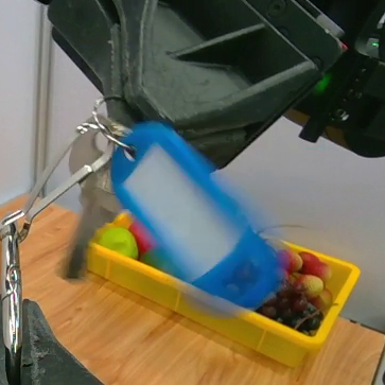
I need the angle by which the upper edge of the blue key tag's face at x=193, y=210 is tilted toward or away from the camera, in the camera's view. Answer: Toward by 7°.
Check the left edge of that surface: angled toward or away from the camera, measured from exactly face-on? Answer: Away.
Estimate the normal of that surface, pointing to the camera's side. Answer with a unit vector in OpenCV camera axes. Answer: [-0.40, 0.08, -0.91]
